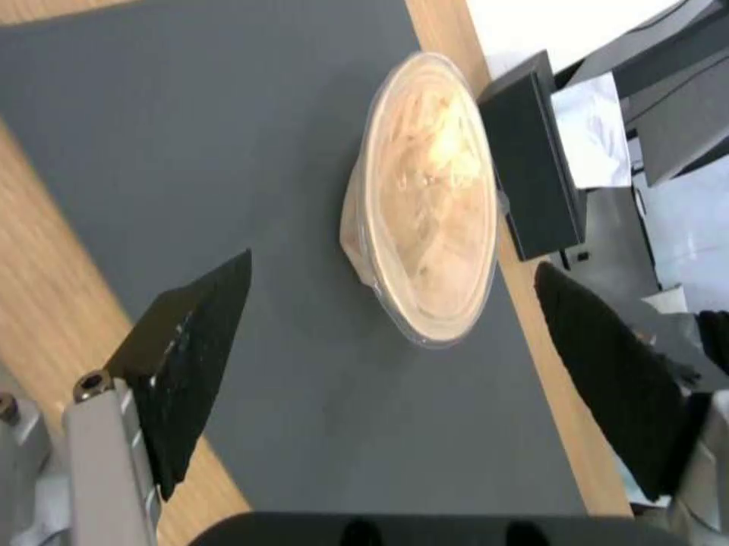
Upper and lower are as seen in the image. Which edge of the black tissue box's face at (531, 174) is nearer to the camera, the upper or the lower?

the upper edge

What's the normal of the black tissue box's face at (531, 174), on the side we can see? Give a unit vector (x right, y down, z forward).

[-0.43, 0.51, -0.74]

